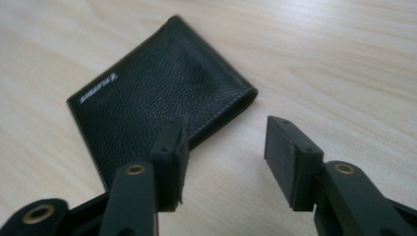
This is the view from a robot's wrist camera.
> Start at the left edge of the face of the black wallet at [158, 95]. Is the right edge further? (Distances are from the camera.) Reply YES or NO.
NO
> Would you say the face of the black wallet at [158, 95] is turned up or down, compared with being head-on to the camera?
Up.
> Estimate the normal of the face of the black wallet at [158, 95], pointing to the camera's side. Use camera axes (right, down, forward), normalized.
[-0.19, -0.35, -0.92]
